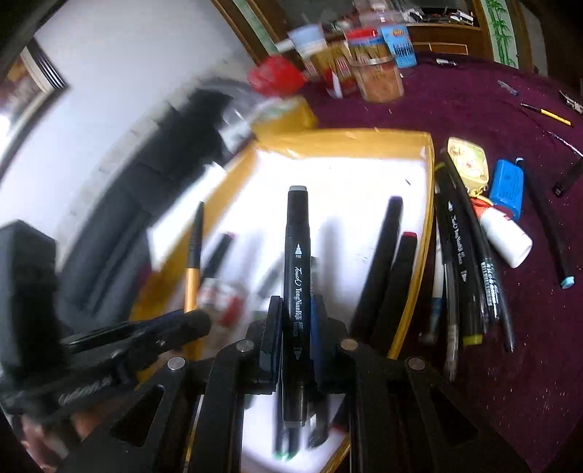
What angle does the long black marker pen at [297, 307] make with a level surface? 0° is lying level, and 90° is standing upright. 10°
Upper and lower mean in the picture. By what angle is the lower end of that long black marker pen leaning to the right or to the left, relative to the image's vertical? 0°
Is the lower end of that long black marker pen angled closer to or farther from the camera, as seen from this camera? closer to the camera
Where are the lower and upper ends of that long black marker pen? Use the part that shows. [296, 427] and [297, 185]
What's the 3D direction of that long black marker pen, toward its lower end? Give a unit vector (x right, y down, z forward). x=-0.01, y=0.90, z=-0.44
